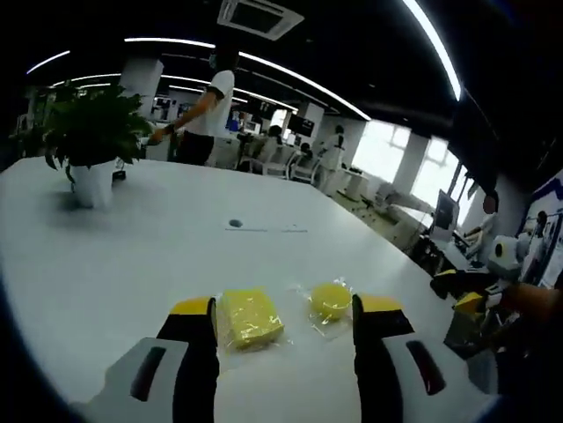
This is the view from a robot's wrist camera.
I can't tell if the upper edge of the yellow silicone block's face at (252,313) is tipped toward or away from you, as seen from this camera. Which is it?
Away from me
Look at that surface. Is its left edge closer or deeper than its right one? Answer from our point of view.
Closer
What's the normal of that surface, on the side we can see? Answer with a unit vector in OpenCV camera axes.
(0.29, -0.86, -0.42)
